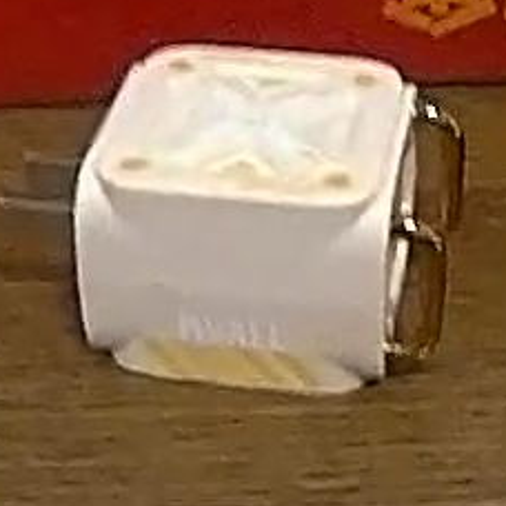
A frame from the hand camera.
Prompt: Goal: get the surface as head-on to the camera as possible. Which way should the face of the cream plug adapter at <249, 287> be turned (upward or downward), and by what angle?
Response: Turn it 36 degrees up.

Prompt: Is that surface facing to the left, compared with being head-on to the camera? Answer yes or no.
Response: Yes.

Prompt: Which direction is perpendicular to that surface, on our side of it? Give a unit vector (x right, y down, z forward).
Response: x=-0.18, y=0.56, z=-0.81

